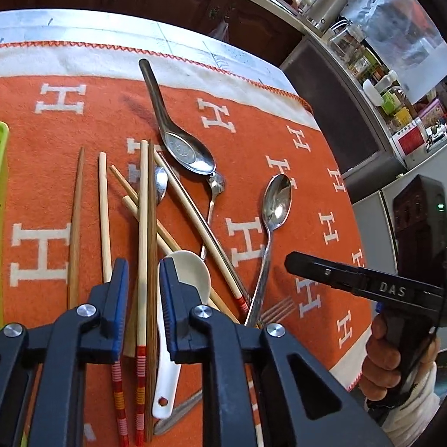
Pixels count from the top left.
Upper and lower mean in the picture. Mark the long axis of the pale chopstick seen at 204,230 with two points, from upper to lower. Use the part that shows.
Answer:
154,151 and 249,311
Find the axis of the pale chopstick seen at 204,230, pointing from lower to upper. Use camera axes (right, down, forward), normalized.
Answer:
x=-0.52, y=-0.85, z=-0.06
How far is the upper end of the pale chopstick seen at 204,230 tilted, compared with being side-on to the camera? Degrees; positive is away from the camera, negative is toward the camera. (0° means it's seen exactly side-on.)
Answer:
-3
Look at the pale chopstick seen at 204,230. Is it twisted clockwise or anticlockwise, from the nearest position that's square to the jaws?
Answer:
anticlockwise
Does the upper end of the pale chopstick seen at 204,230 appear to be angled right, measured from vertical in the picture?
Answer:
no
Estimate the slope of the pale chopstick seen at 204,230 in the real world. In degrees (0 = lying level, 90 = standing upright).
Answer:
1°
